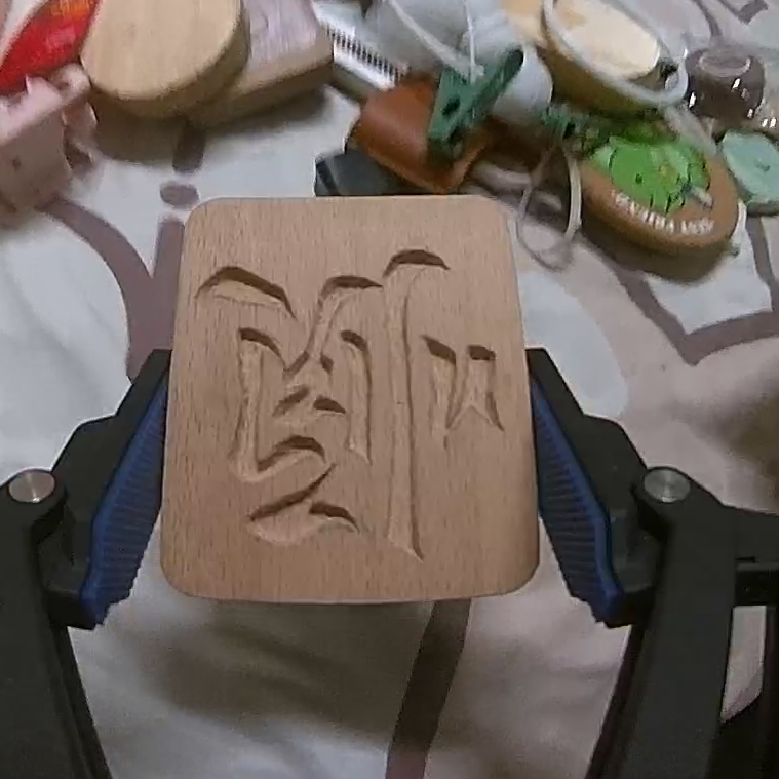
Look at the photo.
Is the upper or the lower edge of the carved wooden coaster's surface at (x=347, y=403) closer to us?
Lower
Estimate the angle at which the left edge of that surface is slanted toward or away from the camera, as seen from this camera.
0°
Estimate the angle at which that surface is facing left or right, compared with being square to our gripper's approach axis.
Left by 1°
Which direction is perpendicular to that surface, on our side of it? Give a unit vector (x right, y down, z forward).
[0.07, -0.19, -0.98]
